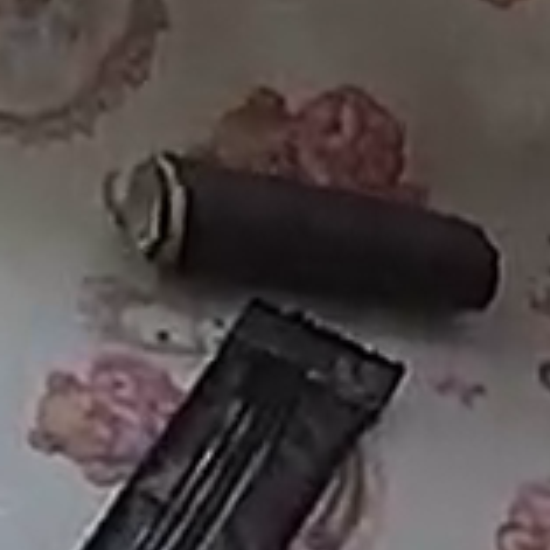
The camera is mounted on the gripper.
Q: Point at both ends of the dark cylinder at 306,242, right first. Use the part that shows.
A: 499,286 and 111,204
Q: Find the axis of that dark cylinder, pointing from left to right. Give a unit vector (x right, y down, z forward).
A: [0.89, 0.19, 0.42]
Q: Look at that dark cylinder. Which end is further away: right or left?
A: right
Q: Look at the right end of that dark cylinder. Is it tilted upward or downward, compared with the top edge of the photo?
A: down
